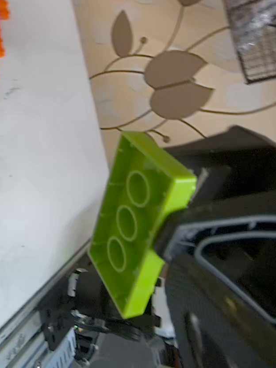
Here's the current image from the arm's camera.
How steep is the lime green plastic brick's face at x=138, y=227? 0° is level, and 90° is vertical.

61 degrees.

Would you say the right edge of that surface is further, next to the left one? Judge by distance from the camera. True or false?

False.

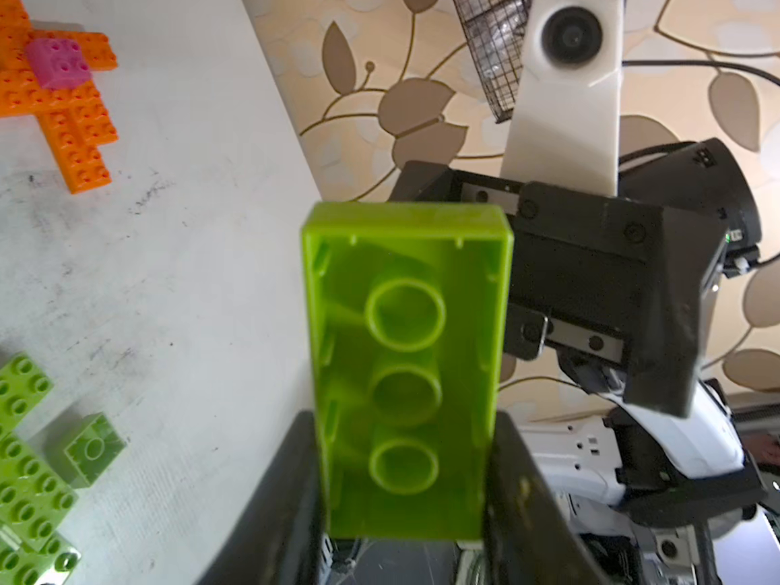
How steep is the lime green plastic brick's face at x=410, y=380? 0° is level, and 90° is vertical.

75 degrees.

